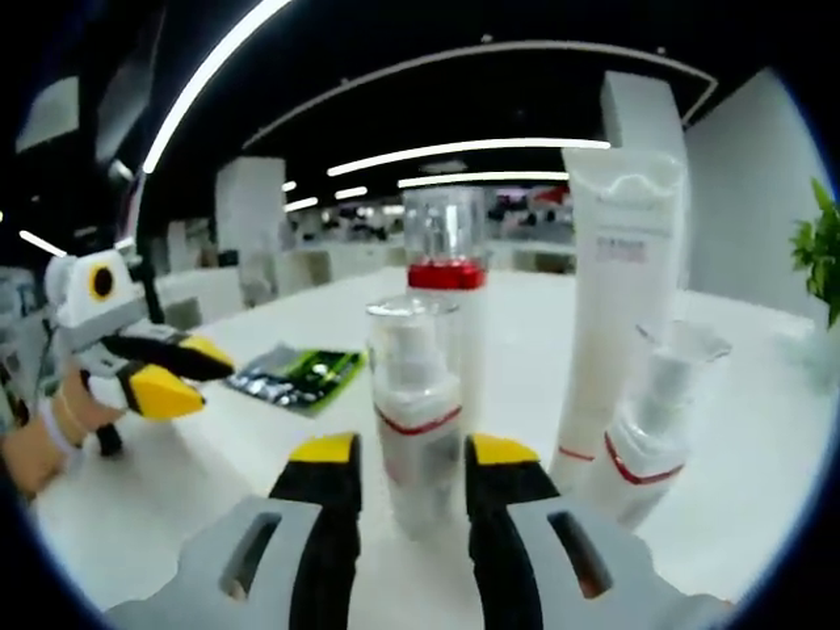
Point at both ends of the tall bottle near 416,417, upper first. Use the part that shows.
413,295 and 420,537
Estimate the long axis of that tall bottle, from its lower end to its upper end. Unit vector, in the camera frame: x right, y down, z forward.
[-0.02, -0.98, -0.20]
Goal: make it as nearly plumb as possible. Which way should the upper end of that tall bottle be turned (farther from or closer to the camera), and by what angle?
Turn it 6° closer to the camera.
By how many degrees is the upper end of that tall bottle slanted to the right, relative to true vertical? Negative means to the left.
1
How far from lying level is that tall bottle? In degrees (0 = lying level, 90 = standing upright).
84°.
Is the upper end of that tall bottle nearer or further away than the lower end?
Nearer.
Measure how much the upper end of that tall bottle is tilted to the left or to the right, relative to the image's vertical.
2° left.
